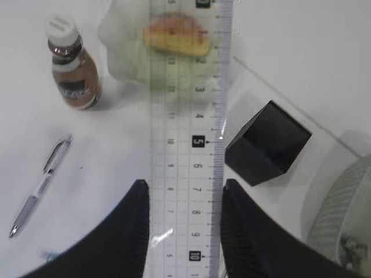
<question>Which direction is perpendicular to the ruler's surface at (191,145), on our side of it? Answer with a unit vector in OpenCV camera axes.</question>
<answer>x=0.02, y=0.30, z=-0.95</answer>
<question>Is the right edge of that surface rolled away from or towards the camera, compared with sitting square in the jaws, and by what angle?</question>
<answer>0 degrees.</answer>
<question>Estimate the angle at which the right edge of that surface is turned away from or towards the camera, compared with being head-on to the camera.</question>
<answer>Away by 3 degrees.</answer>
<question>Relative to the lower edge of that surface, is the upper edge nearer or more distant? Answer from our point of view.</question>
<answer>Nearer.</answer>
